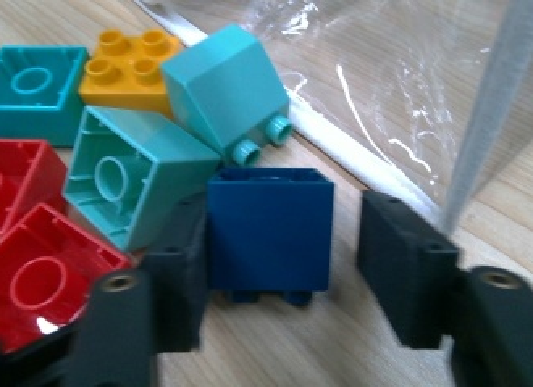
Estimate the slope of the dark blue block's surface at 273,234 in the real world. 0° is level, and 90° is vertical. 41 deg.
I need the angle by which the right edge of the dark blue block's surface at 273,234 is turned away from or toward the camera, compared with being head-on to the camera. 1 deg toward.
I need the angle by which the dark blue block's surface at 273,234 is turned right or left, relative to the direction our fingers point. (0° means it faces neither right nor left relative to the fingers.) 4 deg left.
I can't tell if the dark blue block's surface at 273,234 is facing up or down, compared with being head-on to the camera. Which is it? Down.
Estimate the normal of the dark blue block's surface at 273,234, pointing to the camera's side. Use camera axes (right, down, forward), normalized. (-0.04, 0.18, -0.98)
